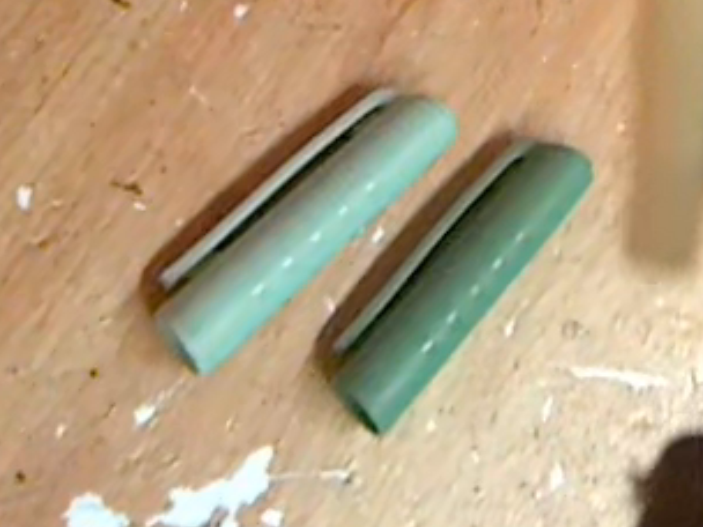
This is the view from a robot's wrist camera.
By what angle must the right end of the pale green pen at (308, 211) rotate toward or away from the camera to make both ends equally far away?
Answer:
turn it toward the camera by 14°
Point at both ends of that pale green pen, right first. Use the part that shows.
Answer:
(439, 97) and (166, 336)
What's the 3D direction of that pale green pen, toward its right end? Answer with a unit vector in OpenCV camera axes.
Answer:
[0.75, -0.62, 0.24]
